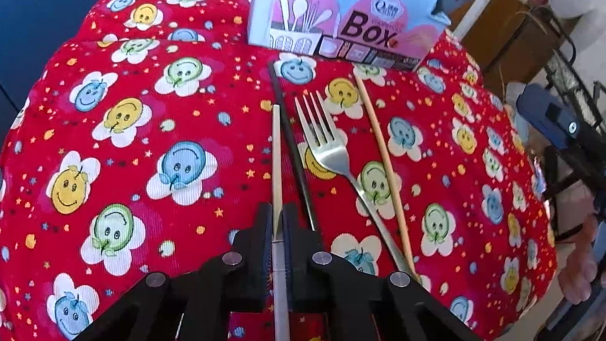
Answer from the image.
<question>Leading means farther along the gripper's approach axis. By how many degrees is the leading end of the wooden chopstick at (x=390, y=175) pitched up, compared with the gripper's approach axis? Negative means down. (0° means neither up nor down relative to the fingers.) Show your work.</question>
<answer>Ends: upper (x=357, y=75); lower (x=411, y=278)
Axis, lower to upper (right, down, forward): x=-0.14, y=-0.92, z=0.37
Fingers: x=-0.10, y=-0.36, z=0.93
Result: 46</answer>
